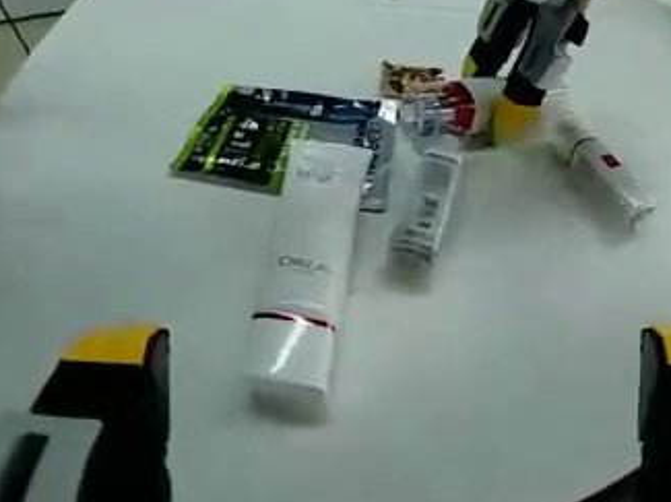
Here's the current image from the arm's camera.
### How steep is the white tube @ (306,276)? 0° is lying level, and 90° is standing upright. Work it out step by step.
Ends: upper (335,143); lower (281,409)
Axis, lower to upper (right, down, forward): (0.12, -0.75, 0.65)
Up: (0.04, -0.59, -0.81)
Result: 4 deg

